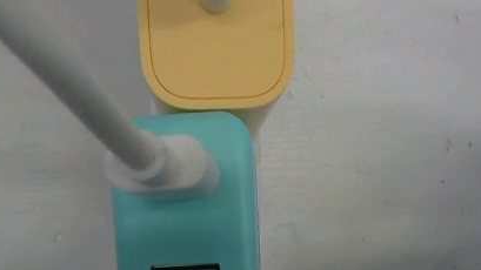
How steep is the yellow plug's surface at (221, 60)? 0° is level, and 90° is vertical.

15 degrees

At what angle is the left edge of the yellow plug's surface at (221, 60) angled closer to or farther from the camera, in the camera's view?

3 degrees closer to the camera

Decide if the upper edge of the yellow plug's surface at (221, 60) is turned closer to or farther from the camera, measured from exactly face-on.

farther from the camera

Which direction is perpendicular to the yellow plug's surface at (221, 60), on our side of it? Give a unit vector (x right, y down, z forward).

[0.09, -0.26, -0.96]

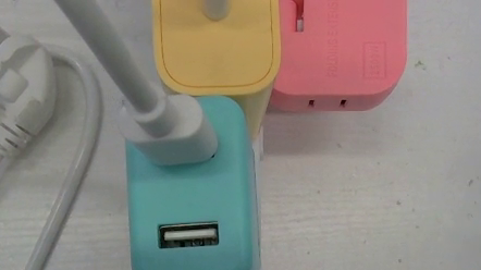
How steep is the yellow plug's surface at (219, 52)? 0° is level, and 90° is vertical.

9 degrees

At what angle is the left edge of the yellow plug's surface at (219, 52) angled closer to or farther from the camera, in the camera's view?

5 degrees farther from the camera

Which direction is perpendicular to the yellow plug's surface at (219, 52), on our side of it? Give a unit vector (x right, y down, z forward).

[-0.03, -0.32, -0.95]

